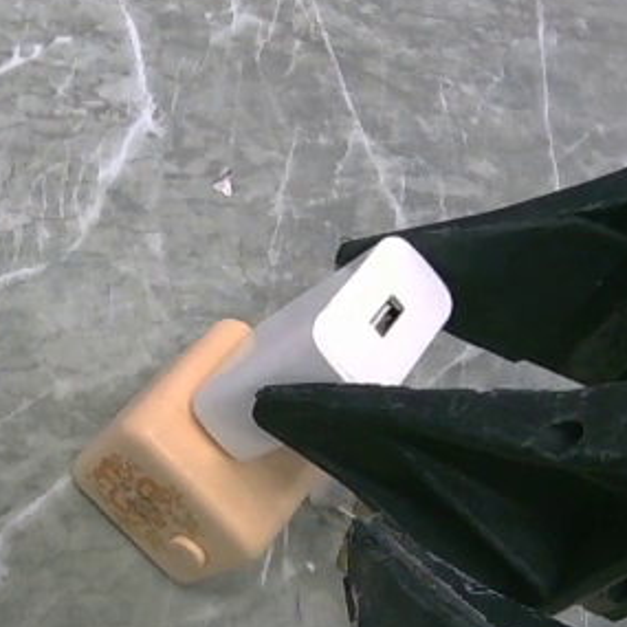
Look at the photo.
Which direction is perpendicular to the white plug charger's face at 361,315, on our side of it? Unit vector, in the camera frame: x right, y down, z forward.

[0.62, -0.33, -0.71]

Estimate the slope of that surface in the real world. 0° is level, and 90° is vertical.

6 deg

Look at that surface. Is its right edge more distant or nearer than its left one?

more distant

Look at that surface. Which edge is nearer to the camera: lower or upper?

lower

